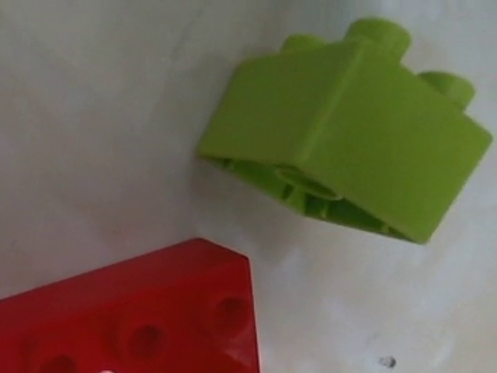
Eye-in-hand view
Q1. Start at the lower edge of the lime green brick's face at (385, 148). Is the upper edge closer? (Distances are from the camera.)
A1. Yes.

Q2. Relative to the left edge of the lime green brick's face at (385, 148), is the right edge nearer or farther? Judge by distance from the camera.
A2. Farther.

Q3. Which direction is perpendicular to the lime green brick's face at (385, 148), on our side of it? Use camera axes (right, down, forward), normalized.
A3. [0.52, 0.14, -0.84]

